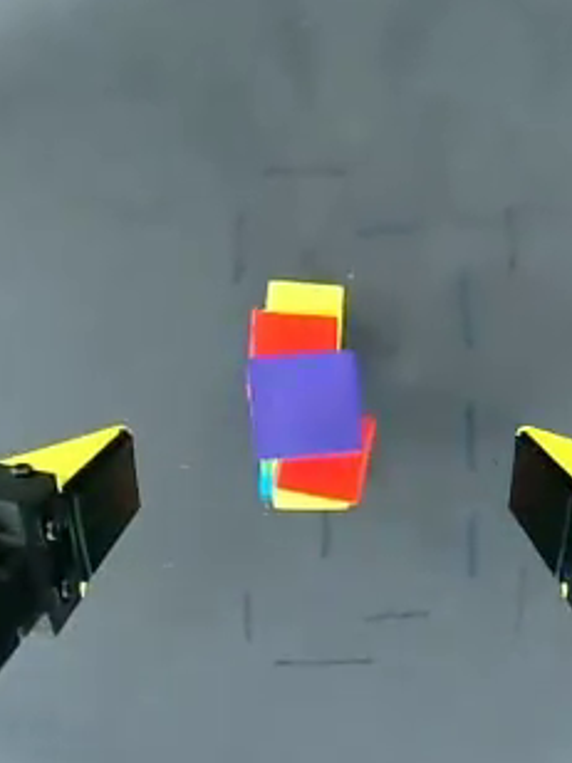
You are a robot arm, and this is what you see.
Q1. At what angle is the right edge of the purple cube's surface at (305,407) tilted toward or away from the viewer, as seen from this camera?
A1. 0°

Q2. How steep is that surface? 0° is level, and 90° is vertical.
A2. 4°

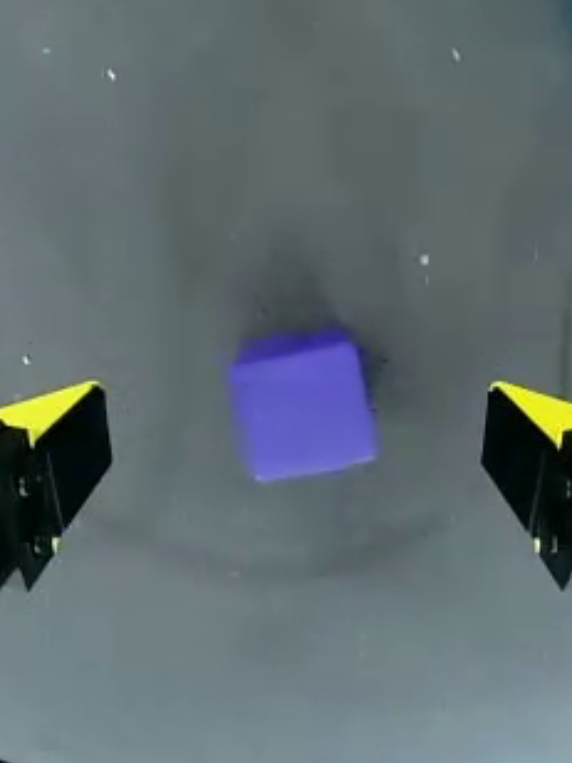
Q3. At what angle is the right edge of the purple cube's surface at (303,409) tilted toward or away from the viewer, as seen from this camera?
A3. 0°

